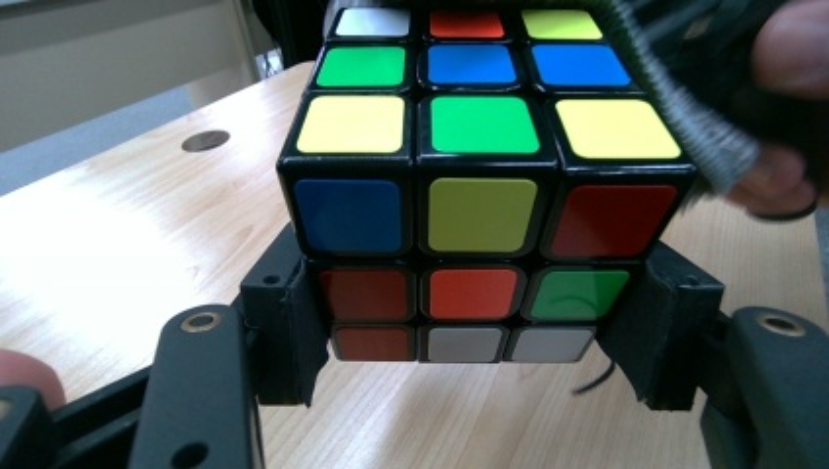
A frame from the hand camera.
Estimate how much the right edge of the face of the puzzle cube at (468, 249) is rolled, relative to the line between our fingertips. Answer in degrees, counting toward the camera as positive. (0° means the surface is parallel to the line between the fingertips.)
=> 1
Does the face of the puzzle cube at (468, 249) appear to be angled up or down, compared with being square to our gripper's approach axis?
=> Down
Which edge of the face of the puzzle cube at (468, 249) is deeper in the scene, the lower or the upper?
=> Lower
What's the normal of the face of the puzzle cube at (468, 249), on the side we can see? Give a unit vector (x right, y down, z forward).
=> [-0.02, 0.68, -0.74]
